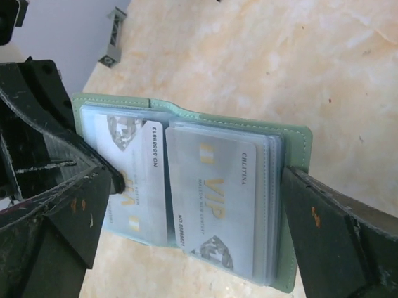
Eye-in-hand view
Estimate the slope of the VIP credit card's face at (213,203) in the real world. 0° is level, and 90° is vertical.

37 degrees.

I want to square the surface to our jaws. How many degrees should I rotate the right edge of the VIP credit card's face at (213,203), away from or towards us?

Turn it 34 degrees away from us.

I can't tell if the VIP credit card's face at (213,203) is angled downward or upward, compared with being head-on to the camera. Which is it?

Downward.

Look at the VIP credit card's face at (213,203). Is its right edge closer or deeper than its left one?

Closer.

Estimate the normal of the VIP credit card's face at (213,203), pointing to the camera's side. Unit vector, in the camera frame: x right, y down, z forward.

(-0.56, 0.31, -0.77)

